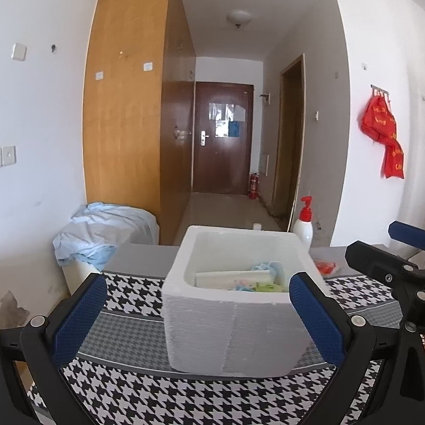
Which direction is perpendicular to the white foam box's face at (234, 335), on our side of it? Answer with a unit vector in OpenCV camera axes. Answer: (-0.06, 0.34, -0.94)
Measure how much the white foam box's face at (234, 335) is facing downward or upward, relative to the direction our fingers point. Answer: Down by 4°.
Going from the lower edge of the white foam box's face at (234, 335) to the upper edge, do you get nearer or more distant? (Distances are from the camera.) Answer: Nearer.
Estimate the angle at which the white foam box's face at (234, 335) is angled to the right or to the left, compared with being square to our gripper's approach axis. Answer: Left by 8°.
